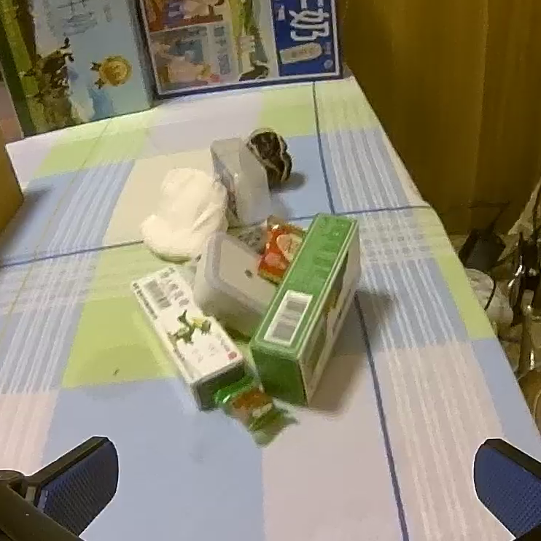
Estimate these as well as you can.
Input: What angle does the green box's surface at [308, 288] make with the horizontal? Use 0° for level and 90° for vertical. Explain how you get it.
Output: Normal (right, down, forward): (-0.11, -0.67, -0.74)
Up: (-0.12, -0.78, -0.62)
Result: 9 degrees
